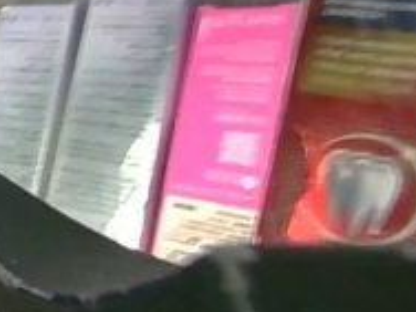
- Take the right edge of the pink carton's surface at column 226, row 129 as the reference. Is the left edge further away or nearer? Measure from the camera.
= further away
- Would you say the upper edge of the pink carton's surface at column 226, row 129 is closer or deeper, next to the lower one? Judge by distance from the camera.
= deeper
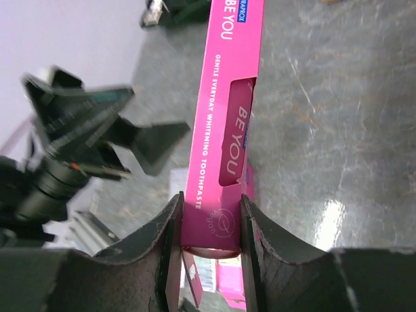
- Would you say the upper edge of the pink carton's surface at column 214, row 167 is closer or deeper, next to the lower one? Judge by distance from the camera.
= deeper
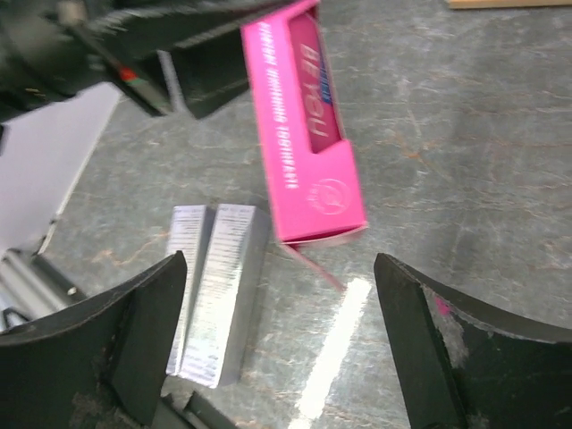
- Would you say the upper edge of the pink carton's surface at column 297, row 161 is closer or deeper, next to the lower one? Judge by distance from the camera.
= deeper
